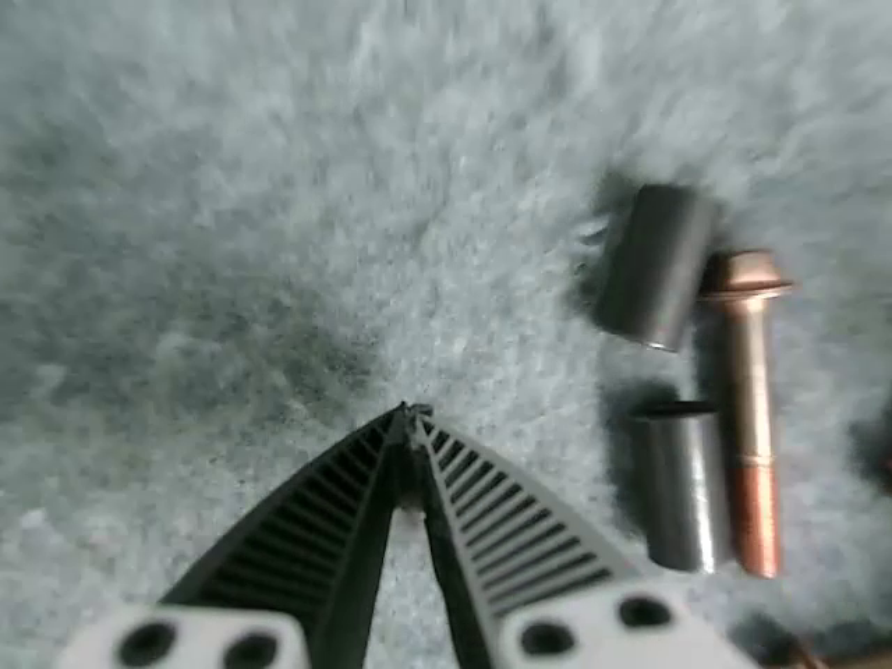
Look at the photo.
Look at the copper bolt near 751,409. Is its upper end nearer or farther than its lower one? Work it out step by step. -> Ends: upper 744,251; lower 759,576
Axis, lower to upper (right, down, forward): x=-0.11, y=-0.99, z=-0.12
Result: nearer
